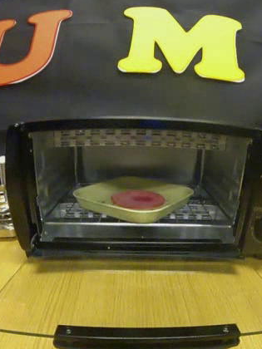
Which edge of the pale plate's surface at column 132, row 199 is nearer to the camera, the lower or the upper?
Lower
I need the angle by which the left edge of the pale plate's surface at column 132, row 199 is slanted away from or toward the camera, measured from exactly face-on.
Away by 1°
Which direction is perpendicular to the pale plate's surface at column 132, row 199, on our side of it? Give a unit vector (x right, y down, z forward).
(0.00, -0.96, -0.30)
